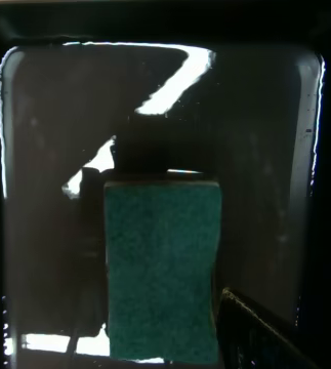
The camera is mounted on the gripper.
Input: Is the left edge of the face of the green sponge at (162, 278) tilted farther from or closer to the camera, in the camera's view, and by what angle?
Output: 6° closer
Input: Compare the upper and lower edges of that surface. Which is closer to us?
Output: Upper
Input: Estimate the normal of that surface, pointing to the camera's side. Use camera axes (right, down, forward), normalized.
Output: x=0.11, y=0.12, z=-0.99
